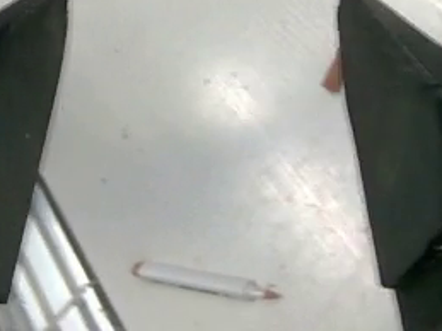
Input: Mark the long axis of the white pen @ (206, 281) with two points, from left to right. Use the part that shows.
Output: (132, 268) and (280, 295)
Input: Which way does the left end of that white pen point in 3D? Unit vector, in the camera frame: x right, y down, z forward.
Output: [-0.87, -0.07, 0.48]
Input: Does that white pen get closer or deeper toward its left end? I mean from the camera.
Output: deeper
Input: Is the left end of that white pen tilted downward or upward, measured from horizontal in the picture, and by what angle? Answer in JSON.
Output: {"direction": "up", "degrees": 11}
